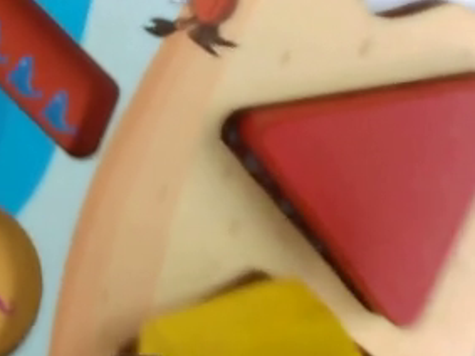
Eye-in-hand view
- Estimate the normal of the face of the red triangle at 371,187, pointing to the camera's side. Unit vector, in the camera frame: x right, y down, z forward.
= [0.27, 0.17, -0.95]
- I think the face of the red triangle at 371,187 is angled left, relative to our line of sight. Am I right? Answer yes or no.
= no
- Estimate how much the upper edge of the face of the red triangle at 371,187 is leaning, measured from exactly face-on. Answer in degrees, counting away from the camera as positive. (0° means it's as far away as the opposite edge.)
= -11
